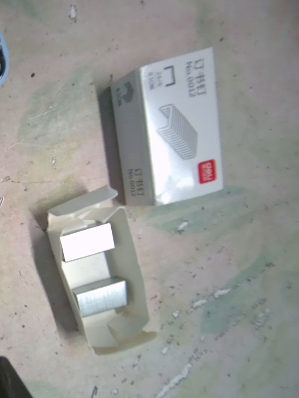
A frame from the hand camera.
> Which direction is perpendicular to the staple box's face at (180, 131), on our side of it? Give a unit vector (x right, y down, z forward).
(0.63, 0.03, -0.77)
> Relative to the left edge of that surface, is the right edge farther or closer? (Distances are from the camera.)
farther
